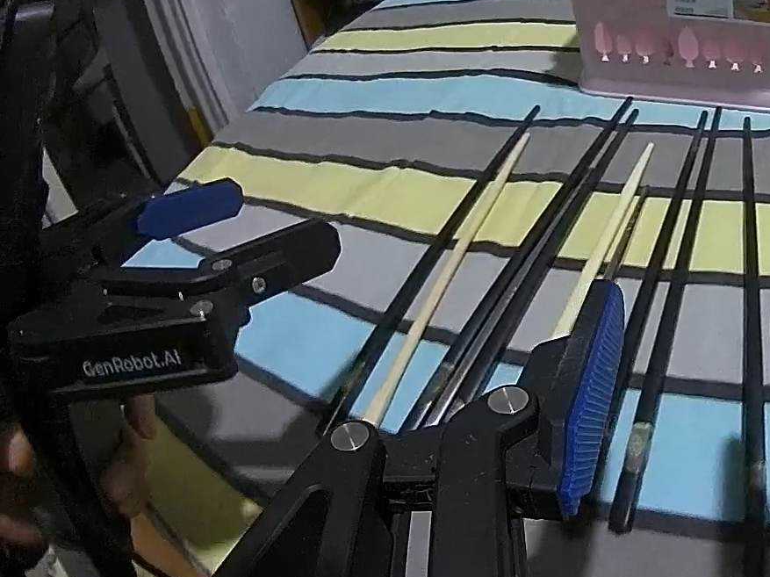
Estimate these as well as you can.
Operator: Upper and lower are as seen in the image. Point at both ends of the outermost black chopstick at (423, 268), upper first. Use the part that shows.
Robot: (539, 105) and (323, 437)
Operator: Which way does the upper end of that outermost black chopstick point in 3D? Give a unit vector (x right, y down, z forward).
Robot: x=0.54, y=-0.75, z=0.39
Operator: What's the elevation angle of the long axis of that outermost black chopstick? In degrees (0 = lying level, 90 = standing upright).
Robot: 1°.
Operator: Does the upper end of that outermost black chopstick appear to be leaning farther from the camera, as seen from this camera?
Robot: Yes.
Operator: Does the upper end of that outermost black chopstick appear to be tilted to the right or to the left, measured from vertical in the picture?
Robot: Right.
